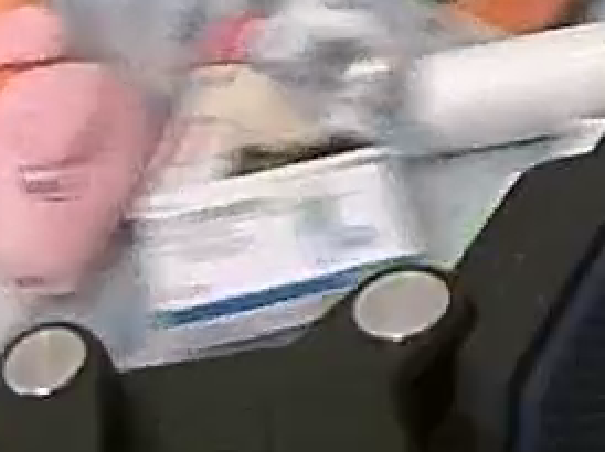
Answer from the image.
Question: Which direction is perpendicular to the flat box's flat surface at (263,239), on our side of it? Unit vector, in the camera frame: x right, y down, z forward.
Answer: x=-0.28, y=-0.56, z=-0.78

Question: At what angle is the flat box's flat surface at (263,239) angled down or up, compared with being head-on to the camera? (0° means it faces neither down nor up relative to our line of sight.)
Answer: Up by 35°.

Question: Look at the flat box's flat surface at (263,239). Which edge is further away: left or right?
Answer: The left edge.

